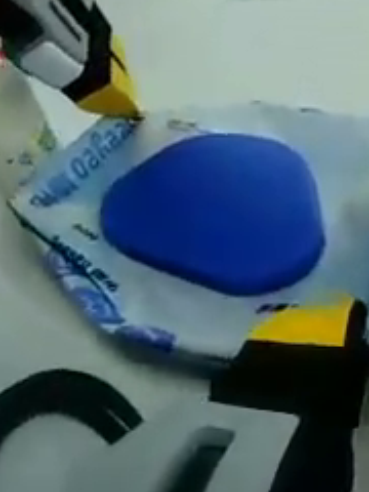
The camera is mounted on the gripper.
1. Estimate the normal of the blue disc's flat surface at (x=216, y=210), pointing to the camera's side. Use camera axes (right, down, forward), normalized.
(-0.50, -0.52, -0.69)
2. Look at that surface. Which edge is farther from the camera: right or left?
the left edge
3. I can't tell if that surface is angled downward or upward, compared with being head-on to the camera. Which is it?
upward
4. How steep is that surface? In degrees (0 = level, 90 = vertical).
5°
